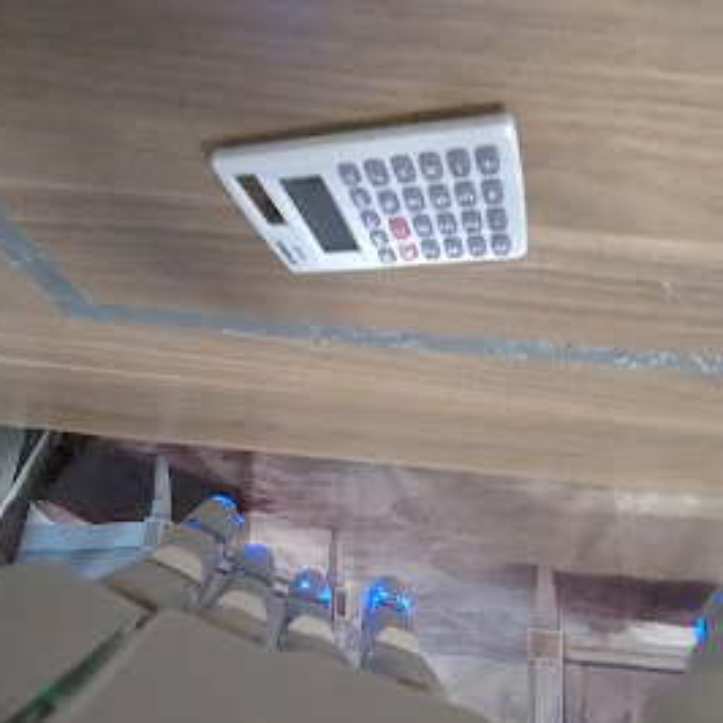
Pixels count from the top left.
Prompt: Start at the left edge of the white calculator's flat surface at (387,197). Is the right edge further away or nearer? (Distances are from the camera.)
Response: Nearer

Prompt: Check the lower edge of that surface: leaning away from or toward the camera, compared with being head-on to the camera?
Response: Away

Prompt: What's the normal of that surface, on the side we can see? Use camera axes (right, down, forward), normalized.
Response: (-0.12, 0.91, -0.40)

